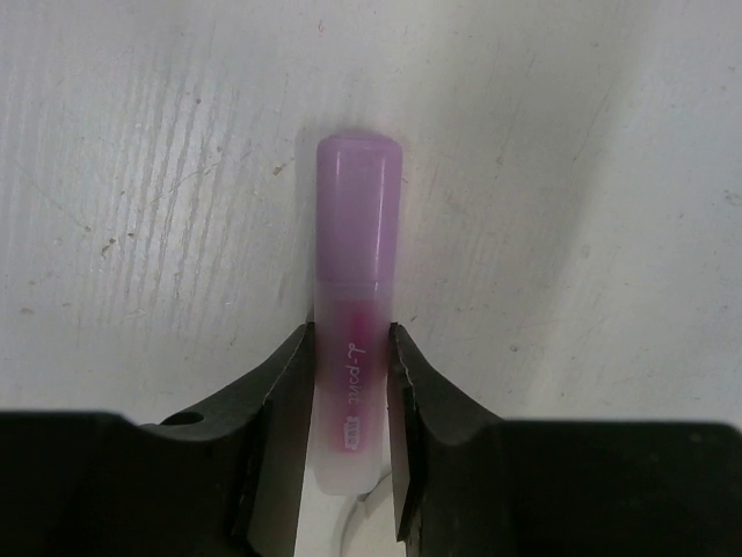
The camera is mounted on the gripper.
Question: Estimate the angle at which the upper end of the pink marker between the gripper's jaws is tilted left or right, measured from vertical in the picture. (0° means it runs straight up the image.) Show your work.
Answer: Ends: upper (363, 133); lower (343, 494)
Result: right by 3°

